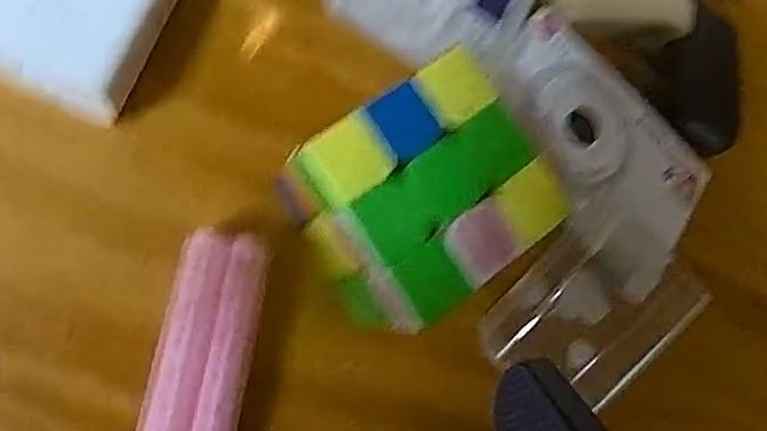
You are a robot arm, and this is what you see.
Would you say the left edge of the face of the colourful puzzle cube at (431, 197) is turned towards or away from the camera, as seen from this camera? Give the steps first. Normal (right, down, forward): (0.25, -0.13, -0.96)
Result: towards the camera
